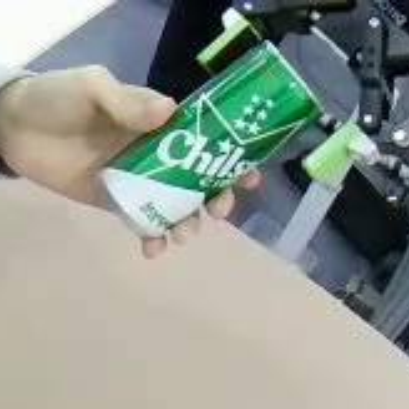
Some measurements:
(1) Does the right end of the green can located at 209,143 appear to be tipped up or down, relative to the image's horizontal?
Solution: Up
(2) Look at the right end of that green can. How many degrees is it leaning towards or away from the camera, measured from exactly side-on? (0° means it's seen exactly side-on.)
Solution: 5° towards
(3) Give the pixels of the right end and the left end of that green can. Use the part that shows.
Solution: 298,74 and 120,213
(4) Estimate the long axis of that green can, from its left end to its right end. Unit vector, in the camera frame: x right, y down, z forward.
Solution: (0.78, -0.61, -0.13)
